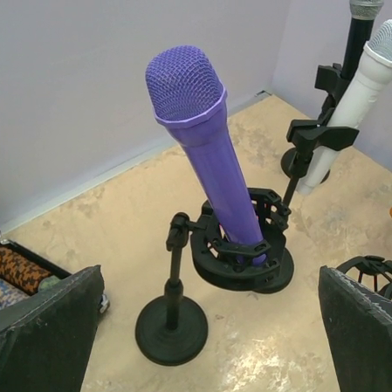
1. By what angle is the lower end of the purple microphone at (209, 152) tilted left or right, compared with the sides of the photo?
24 degrees right.
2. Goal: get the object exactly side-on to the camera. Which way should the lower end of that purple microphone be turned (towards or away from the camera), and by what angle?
Turn it 43 degrees towards the camera.
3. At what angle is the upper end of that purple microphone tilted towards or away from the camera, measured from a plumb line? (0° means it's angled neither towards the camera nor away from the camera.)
3 degrees towards.
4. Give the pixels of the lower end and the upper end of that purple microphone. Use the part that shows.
(249, 245) and (164, 51)
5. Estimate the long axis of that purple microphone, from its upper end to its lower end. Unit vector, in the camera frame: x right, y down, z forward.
(0.34, 0.63, 0.70)
